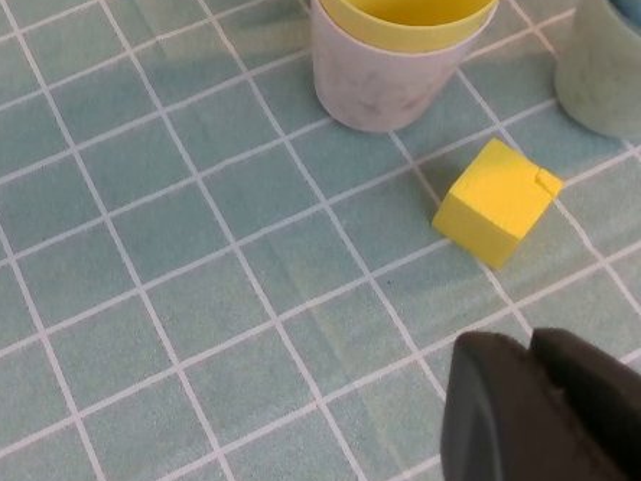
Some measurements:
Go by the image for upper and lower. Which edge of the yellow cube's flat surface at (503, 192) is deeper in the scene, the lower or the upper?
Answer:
The upper edge.
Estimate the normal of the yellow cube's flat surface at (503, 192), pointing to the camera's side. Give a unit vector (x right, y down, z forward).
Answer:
x=0.11, y=-0.38, z=-0.92
